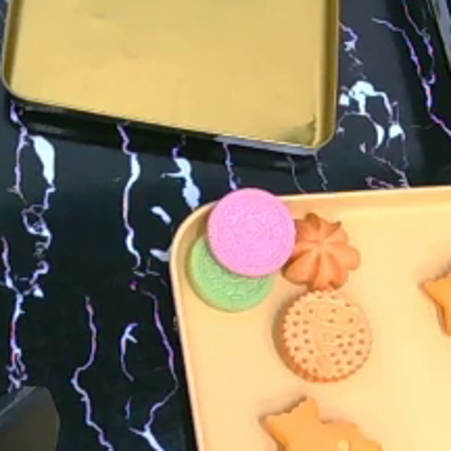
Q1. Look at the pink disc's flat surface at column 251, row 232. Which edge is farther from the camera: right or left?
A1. Right

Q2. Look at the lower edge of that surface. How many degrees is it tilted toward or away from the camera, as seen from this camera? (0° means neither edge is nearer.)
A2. Toward by 16°

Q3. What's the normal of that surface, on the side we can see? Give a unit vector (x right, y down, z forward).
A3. [0.17, -0.27, -0.95]

